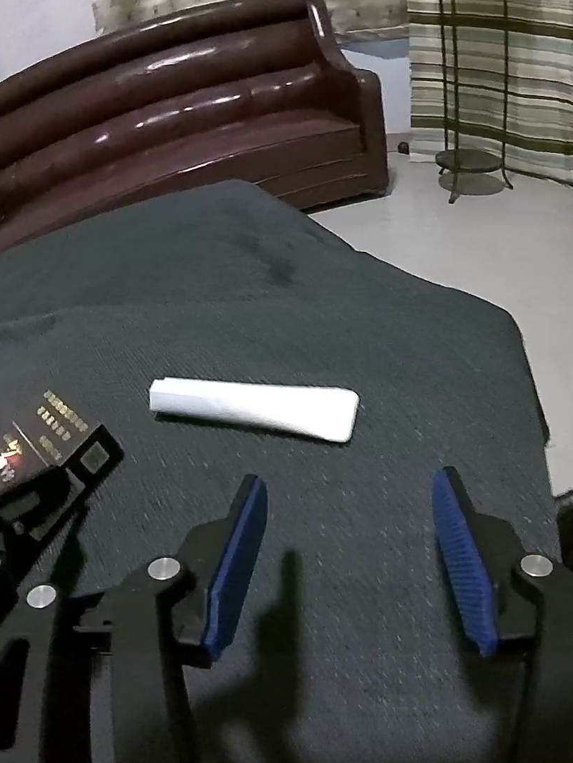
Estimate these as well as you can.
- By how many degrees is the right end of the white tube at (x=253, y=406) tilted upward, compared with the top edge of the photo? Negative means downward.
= -7
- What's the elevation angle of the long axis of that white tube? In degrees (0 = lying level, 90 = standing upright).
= 0°.
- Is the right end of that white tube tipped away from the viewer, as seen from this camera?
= No.
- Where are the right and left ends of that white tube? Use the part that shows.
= (x=357, y=418) and (x=148, y=393)
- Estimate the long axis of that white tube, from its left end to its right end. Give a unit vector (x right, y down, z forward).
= [0.94, 0.09, -0.34]
